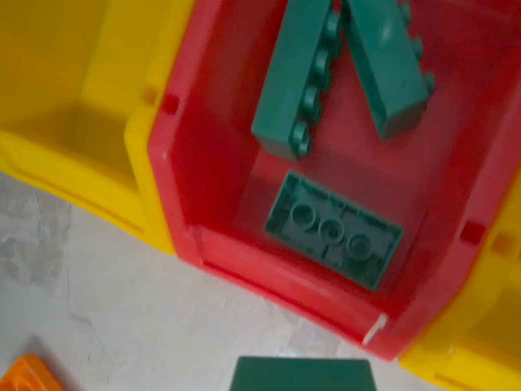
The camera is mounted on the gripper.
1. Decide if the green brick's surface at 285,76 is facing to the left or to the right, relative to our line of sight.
Left.
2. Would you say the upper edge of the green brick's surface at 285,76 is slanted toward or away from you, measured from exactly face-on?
Away.
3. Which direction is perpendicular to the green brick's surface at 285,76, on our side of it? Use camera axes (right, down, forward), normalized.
(-0.24, -0.20, -0.95)
